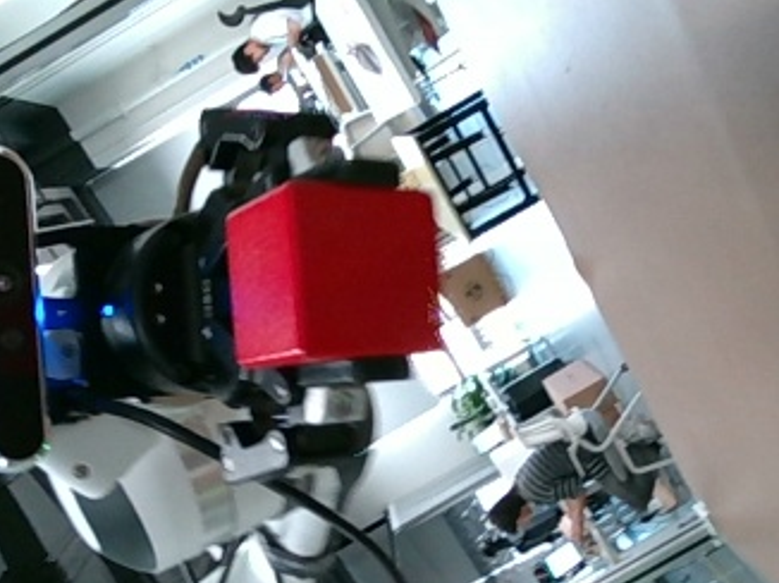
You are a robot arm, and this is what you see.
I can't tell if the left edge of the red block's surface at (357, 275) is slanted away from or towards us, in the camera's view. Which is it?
towards
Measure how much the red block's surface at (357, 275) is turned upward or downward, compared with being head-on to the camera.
8° up
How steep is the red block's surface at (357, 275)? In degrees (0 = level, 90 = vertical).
66°
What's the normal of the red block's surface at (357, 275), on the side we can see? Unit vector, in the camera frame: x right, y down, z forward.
x=0.39, y=-0.11, z=-0.91
